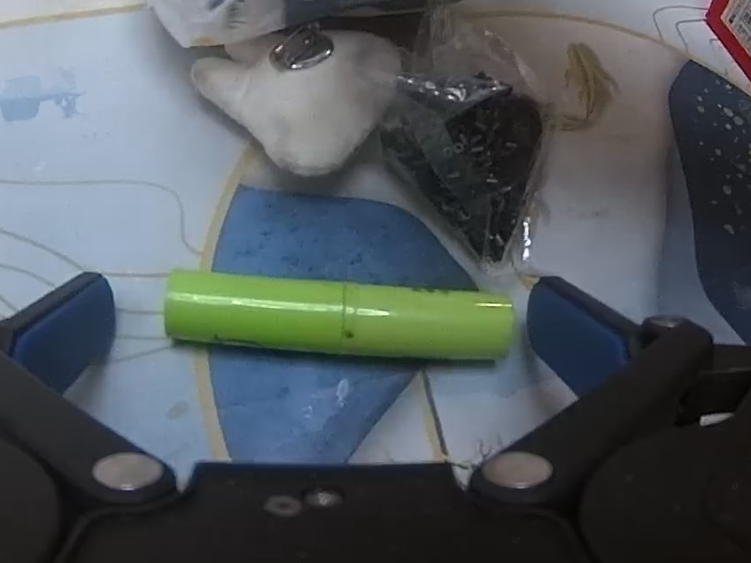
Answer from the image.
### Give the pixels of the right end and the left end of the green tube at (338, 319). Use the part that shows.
(513, 328) and (164, 301)

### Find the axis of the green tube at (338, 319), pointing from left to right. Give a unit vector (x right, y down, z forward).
[0.99, 0.08, 0.11]

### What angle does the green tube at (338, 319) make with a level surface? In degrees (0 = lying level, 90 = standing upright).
1 degree

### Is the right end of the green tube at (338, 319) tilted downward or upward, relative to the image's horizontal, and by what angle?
4 degrees down

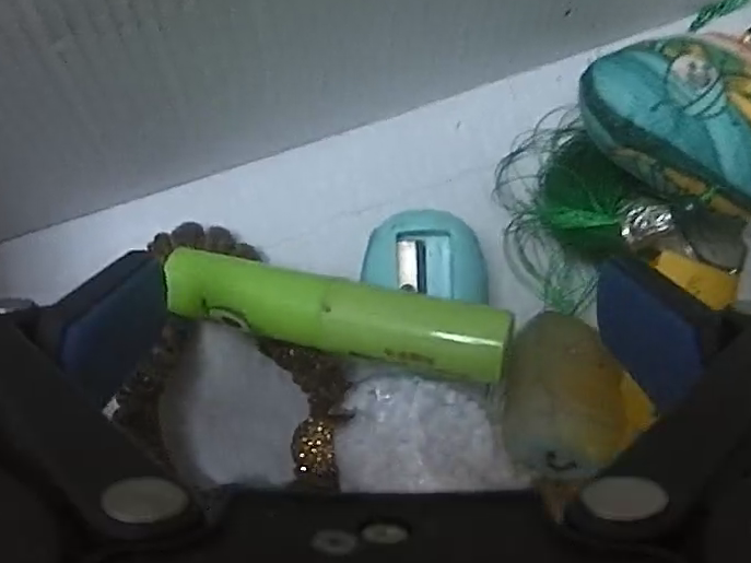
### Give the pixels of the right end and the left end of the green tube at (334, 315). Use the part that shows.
(507, 353) and (163, 268)

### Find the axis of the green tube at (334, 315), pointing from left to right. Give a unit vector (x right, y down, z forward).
[0.95, 0.21, -0.22]

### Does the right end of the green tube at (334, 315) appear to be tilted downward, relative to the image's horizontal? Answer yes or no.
yes

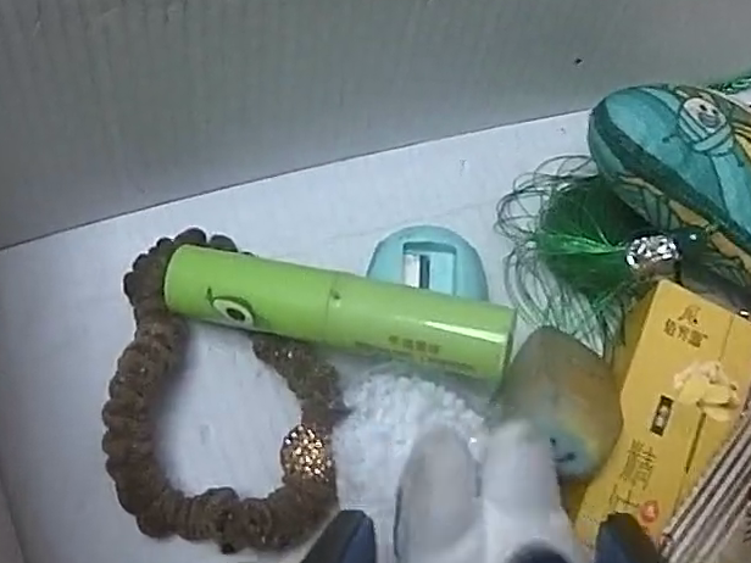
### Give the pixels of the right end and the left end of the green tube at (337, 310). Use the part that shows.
(509, 347) and (166, 274)

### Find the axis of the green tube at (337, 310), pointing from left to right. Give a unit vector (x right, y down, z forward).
[0.96, 0.20, -0.21]

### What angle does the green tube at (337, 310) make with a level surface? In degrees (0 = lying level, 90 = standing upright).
13 degrees

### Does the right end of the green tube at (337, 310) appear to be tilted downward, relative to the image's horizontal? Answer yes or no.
yes

